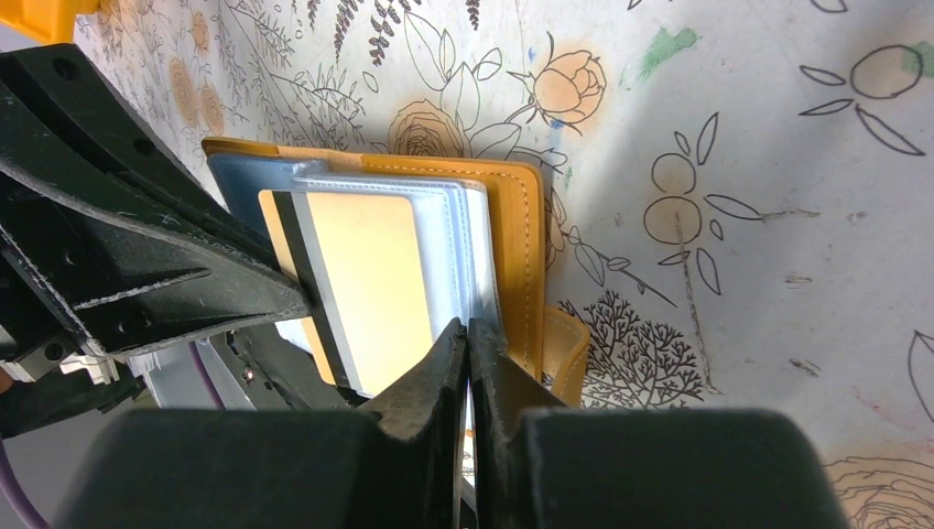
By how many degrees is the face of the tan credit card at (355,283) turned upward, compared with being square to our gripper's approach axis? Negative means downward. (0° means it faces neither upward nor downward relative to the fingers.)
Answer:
17
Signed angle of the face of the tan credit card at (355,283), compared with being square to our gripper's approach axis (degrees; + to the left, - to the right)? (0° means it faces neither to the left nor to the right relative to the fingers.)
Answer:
19
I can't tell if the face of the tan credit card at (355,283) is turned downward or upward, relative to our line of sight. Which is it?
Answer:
down
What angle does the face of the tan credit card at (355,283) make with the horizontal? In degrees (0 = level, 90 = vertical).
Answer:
25 deg
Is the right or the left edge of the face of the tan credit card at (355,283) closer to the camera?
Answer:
right
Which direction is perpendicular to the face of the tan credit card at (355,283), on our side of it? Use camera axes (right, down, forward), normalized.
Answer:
[-0.33, 0.51, -0.79]
